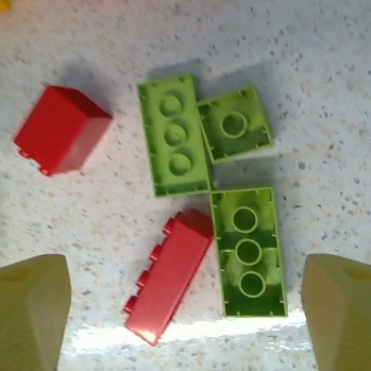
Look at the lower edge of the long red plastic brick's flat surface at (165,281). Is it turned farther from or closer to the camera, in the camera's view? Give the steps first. Normal (right, down, forward): x=-0.22, y=0.15, z=-0.96
Result: farther from the camera
